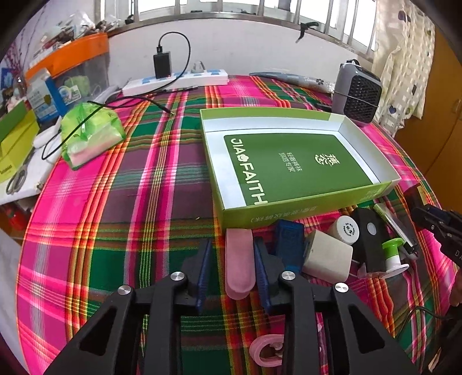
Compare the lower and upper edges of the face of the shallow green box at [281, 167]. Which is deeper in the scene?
The upper edge
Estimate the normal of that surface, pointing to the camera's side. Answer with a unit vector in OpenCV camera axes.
[0.06, -0.63, -0.77]
